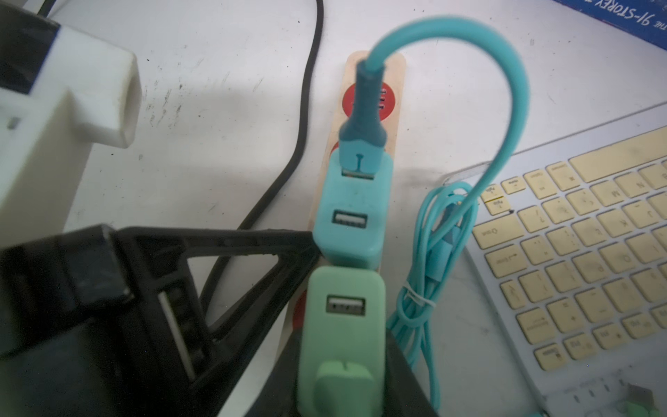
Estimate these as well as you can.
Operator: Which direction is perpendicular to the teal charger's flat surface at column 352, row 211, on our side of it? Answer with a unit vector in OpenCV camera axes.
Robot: (-0.01, -0.29, -0.96)
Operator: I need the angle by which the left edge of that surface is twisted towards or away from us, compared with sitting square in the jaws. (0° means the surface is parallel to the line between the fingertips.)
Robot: 0 degrees
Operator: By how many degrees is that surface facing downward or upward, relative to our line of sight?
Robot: 16 degrees up
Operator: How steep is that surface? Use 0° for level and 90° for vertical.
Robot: 8 degrees
